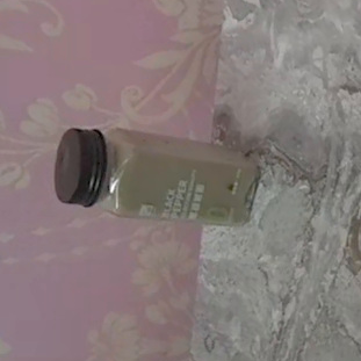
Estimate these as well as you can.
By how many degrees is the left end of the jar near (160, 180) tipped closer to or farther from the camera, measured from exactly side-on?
Closer to the camera by 21 degrees
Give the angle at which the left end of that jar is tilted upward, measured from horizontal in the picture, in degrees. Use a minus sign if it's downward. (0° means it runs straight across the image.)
7
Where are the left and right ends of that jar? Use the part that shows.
(55, 166) and (255, 192)
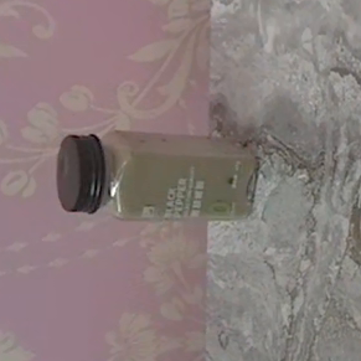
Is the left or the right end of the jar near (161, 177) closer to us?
The left end
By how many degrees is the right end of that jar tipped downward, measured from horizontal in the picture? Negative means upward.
2
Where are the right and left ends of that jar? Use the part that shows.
(258, 180) and (55, 174)
